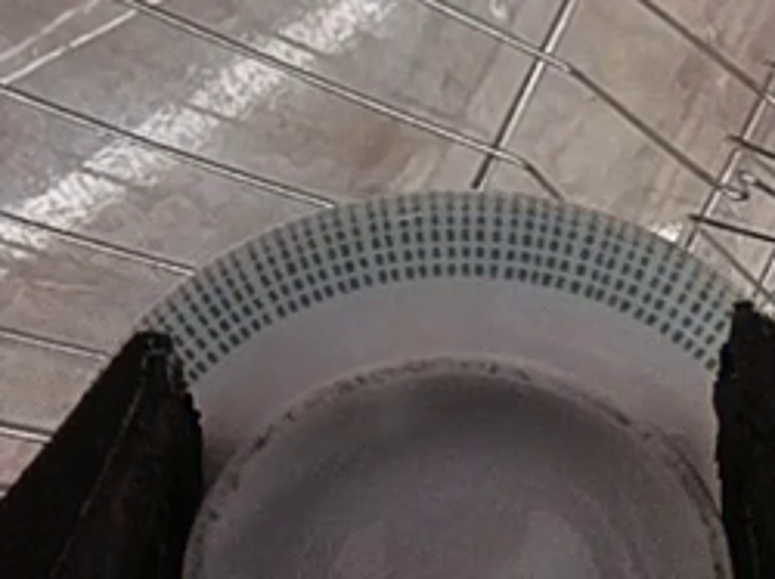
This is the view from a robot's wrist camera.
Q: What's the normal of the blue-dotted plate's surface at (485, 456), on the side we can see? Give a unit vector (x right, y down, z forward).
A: (0.00, -0.22, -0.98)
